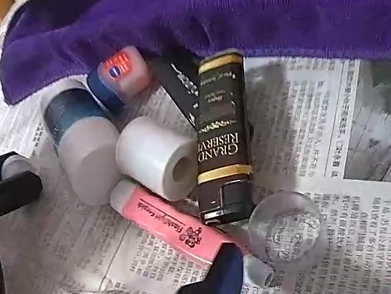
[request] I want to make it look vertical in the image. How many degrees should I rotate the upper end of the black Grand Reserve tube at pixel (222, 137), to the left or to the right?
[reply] turn it right by 1 degree
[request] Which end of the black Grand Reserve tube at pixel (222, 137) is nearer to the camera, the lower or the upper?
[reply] lower
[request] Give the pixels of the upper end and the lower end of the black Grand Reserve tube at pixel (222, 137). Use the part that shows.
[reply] (222, 50) and (226, 224)
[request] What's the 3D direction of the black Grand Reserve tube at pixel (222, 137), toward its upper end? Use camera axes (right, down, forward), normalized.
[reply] (0.01, -0.89, 0.46)
